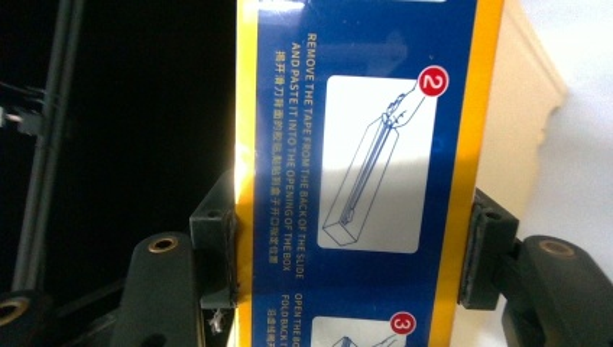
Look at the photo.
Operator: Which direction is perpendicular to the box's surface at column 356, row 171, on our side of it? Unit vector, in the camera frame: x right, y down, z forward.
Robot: [-0.04, 0.18, -0.98]
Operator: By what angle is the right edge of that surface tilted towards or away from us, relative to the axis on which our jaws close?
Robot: Towards us by 3°.
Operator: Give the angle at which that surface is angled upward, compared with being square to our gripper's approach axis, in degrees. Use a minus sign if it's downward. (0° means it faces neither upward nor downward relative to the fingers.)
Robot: 8
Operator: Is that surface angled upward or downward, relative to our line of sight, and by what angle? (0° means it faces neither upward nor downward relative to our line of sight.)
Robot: Downward by 10°.
